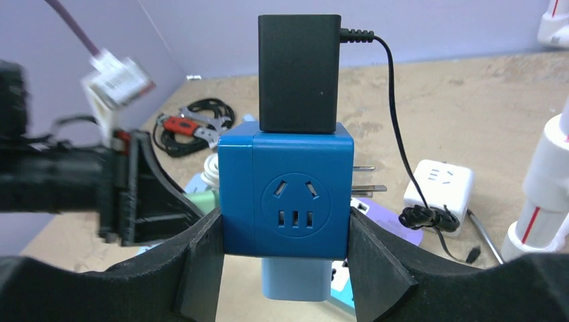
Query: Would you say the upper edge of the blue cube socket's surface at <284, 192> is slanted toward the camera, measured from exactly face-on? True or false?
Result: true
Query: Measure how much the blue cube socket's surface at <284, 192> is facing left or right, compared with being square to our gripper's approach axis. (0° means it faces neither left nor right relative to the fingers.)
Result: 6 degrees left
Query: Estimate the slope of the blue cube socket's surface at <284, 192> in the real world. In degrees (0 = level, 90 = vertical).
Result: 54 degrees
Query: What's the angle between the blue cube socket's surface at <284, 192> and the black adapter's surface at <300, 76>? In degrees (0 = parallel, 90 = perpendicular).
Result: 4 degrees
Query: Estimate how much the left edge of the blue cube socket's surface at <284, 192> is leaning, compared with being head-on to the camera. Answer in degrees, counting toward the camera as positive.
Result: -6
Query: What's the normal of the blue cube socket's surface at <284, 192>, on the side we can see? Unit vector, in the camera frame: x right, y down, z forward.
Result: x=-0.10, y=0.15, z=-0.98
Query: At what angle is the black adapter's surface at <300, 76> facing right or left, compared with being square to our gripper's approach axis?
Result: 3 degrees left
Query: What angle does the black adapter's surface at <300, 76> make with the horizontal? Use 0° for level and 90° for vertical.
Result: 58 degrees
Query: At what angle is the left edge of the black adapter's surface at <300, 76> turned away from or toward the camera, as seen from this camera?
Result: 0 degrees
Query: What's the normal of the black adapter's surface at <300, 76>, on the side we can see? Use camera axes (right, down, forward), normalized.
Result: x=-0.06, y=0.22, z=-0.97
